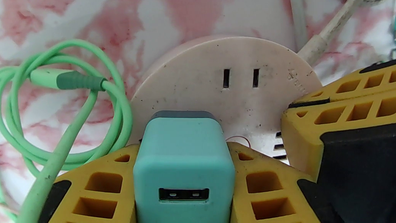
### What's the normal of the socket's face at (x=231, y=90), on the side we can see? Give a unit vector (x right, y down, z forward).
[0.11, 0.35, -0.93]

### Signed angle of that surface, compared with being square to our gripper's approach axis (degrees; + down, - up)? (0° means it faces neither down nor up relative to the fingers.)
-25

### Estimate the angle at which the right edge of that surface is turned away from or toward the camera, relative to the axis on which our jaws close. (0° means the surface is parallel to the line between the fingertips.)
0°

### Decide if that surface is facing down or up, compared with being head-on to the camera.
down

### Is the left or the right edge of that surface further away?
the right edge

